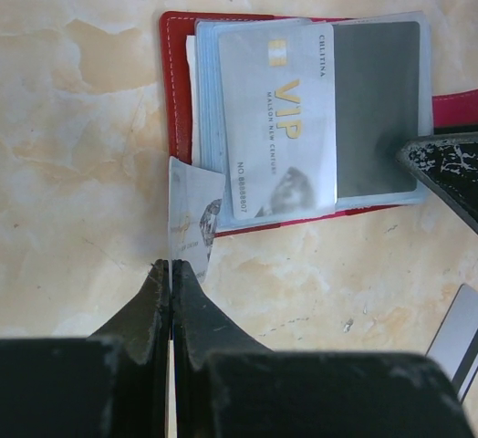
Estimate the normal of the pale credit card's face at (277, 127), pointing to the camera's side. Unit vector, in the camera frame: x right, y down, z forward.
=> [0.39, 0.17, -0.90]
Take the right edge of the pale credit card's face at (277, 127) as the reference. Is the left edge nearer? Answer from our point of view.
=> Yes.
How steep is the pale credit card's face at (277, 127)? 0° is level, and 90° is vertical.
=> 6 deg.
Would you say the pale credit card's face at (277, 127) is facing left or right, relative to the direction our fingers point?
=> Right.
